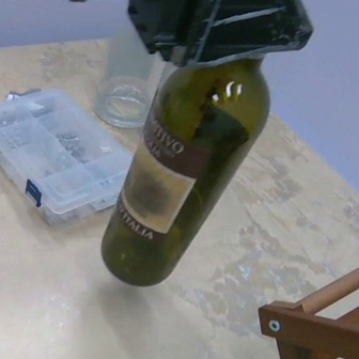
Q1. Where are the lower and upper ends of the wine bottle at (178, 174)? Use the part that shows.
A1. (123, 281) and (241, 50)

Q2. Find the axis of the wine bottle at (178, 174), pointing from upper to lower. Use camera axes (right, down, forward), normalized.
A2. [-0.36, 0.75, 0.55]

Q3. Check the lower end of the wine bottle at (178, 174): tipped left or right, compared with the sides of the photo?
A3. left

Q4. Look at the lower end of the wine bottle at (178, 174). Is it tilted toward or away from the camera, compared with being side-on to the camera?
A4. away from the camera

